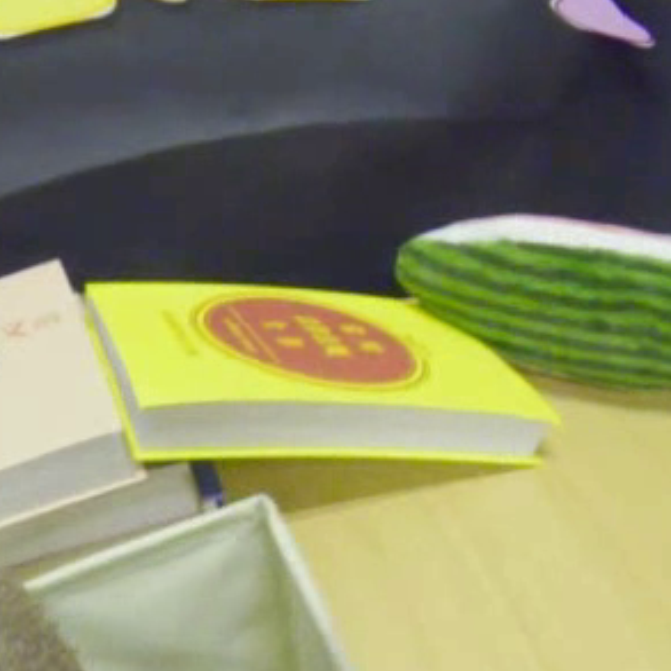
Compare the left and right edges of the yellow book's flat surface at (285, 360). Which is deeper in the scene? right
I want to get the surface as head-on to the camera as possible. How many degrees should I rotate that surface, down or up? turn it 63 degrees down
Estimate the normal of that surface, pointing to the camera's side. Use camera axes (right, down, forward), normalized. (0.23, -0.89, -0.39)
